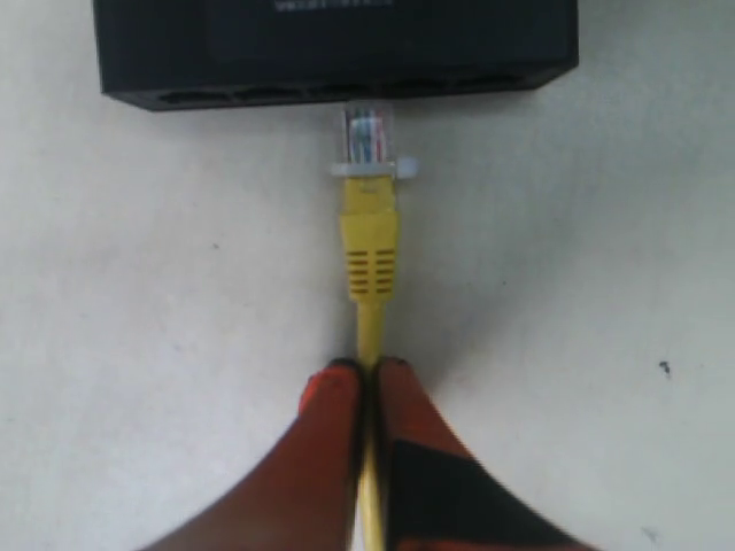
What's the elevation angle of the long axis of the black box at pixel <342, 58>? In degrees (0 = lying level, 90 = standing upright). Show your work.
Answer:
Ends: right <579, 47>; left <99, 66>
Axis, left to right (right, down, forward): [1.00, -0.04, 0.00]
Up: [0.01, 0.14, -0.99]
Result: 0°.
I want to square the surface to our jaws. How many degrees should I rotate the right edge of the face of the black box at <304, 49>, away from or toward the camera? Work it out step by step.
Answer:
Normal (right, down, forward): [-0.01, 0.18, -0.98]
Line between the fingertips: [1.00, 0.00, 0.00]
Result: Turn it away from the camera by 1°.
